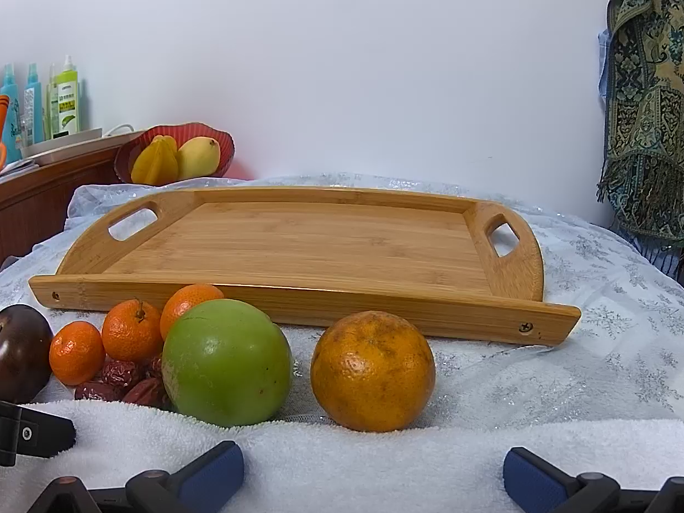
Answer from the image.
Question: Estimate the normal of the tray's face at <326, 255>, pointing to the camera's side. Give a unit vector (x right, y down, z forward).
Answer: [0.00, -0.93, -0.37]

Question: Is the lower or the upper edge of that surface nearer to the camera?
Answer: lower

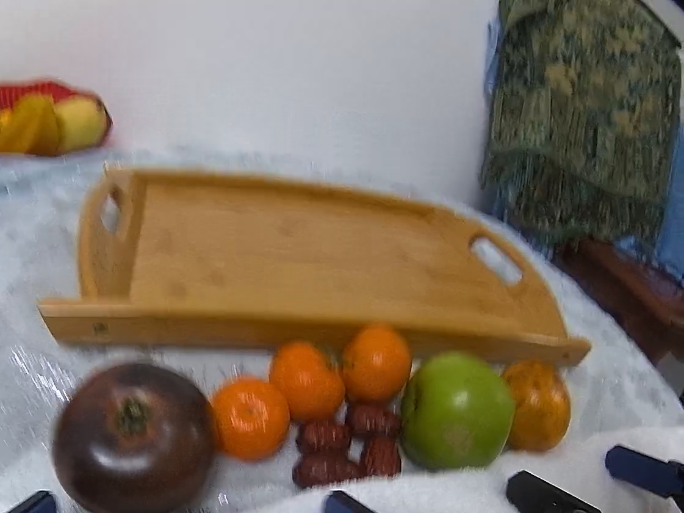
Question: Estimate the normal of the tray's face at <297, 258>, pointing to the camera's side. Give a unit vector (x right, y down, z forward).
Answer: [0.25, -0.89, -0.40]

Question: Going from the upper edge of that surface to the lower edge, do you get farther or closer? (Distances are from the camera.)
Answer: closer

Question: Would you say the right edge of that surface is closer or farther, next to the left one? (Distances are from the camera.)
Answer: farther

